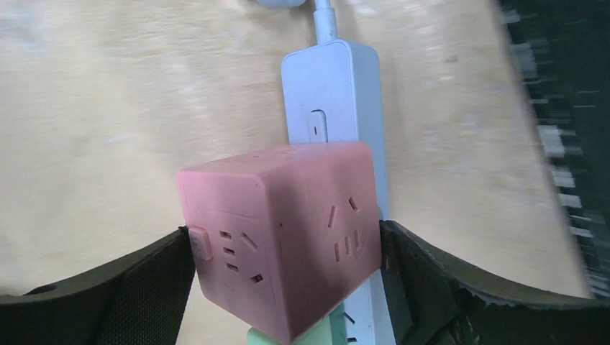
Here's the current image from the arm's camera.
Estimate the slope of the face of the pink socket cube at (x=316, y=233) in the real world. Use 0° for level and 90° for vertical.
52°

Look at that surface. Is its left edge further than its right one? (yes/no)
No

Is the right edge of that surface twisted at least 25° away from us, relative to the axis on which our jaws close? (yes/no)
Yes

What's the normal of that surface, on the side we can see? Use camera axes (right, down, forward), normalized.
x=0.70, y=0.01, z=-0.71

